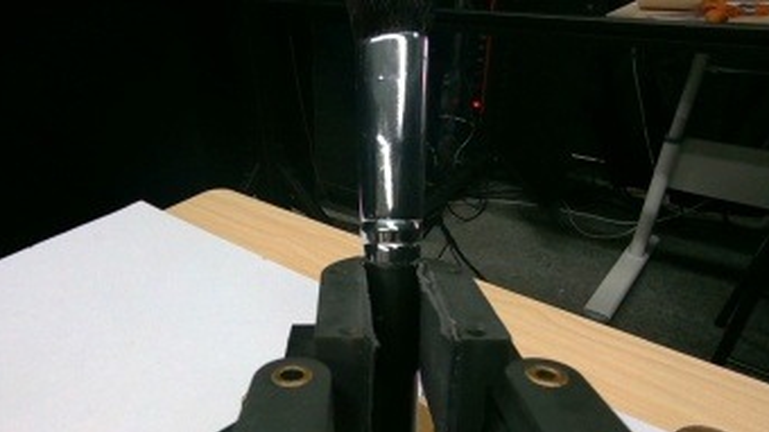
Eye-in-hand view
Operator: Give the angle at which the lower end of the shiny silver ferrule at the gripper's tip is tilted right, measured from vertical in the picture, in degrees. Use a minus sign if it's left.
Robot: 0
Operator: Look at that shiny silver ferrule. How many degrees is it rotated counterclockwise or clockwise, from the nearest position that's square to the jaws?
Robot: counterclockwise by 1 degree
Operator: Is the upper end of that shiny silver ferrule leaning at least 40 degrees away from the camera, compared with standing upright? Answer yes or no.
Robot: no
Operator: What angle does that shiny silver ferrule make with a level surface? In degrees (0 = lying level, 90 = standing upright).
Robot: 66 degrees
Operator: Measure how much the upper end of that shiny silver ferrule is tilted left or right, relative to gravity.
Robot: left by 3 degrees
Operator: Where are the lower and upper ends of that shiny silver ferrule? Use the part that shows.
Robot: (x=392, y=261) and (x=392, y=33)
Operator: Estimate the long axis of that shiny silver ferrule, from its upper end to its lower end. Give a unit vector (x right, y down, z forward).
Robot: x=0.01, y=1.00, z=0.08
